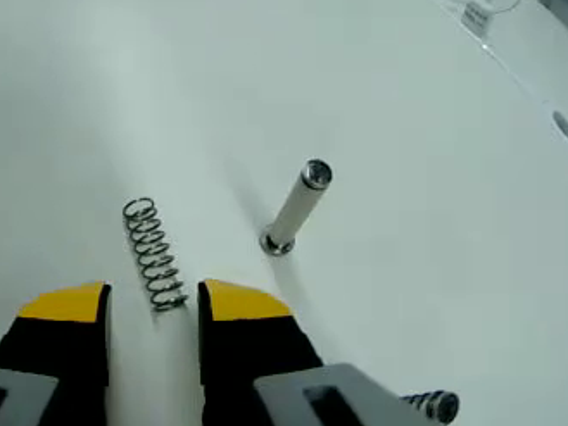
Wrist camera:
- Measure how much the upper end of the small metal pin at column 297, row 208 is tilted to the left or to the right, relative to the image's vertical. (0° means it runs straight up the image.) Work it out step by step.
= Ends: upper column 323, row 161; lower column 268, row 254
Result: 31° right
